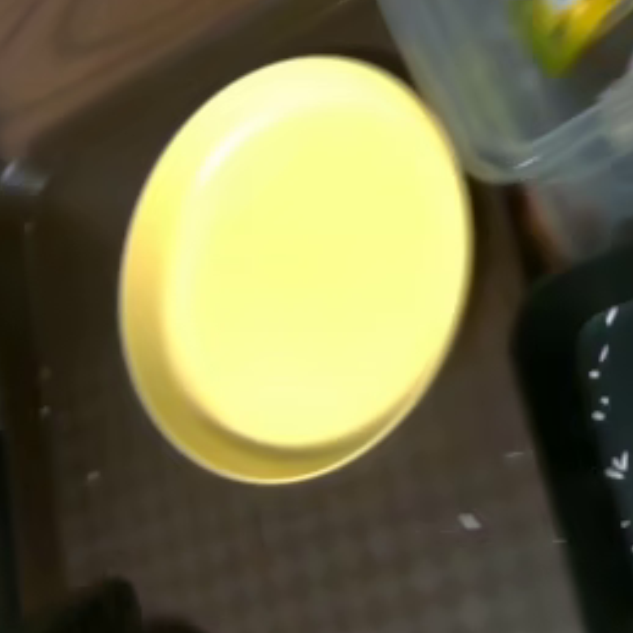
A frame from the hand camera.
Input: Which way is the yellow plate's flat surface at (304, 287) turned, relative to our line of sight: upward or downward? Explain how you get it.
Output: Normal (right, down, forward): [-0.60, -0.13, -0.79]
Result: Up
